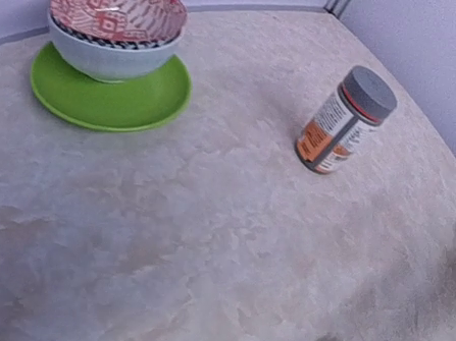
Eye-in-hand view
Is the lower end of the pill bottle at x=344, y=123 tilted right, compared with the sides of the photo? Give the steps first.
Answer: Ends: lower x=307, y=166; upper x=380, y=78
Result: no
